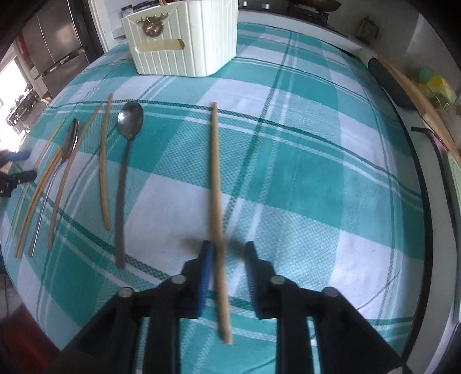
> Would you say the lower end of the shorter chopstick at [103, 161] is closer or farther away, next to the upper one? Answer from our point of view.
Closer.
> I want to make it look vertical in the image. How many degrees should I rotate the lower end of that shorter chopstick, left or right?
Turn it 1° right.
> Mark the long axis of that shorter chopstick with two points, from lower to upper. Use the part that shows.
[108, 229] and [110, 93]
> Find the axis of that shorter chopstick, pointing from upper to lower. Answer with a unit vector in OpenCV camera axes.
(0.40, 0.83, -0.39)
